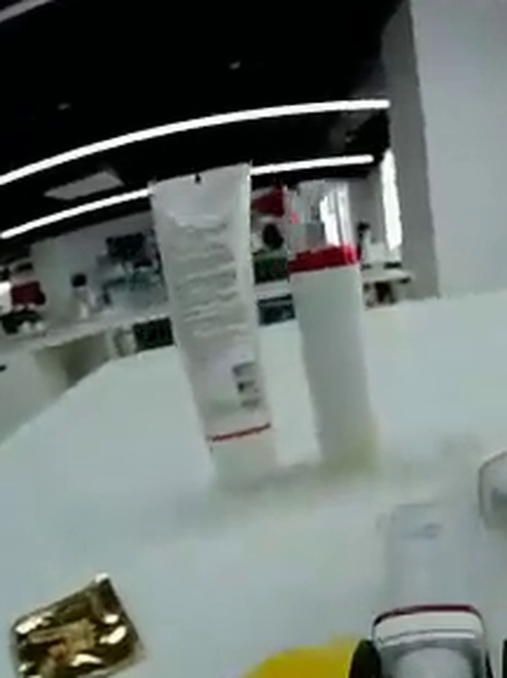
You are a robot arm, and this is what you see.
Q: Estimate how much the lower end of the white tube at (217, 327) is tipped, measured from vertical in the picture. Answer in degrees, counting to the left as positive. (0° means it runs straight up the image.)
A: -10
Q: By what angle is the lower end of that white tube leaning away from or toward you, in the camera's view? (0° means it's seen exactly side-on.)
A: away by 3 degrees
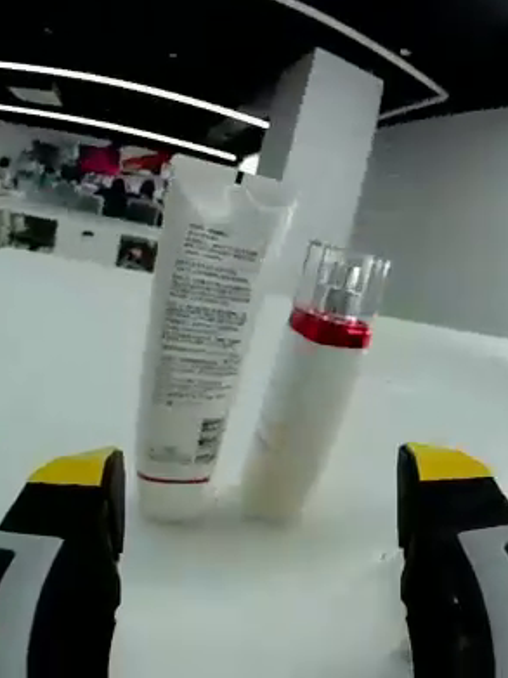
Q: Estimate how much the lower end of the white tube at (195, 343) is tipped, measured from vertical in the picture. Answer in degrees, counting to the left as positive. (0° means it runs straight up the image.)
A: 11
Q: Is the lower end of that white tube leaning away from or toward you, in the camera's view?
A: away
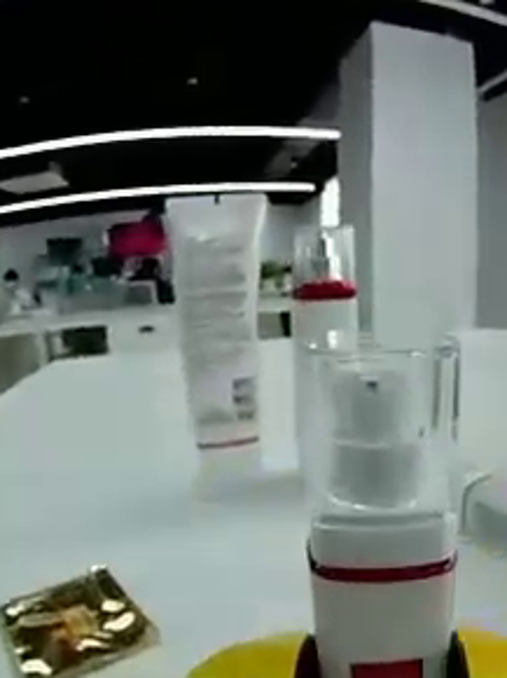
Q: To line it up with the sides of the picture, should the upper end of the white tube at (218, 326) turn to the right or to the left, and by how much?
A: turn it right by 4 degrees
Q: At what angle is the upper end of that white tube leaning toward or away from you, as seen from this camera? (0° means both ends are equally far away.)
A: toward by 1 degree
